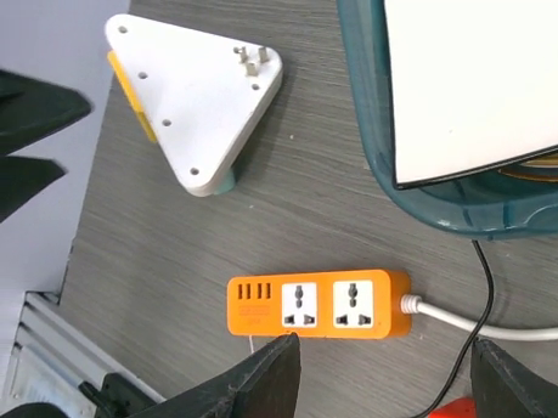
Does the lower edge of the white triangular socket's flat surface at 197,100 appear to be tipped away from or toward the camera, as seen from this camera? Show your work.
Normal (right, down, forward): [-0.02, -0.26, -0.96]
Result: Toward
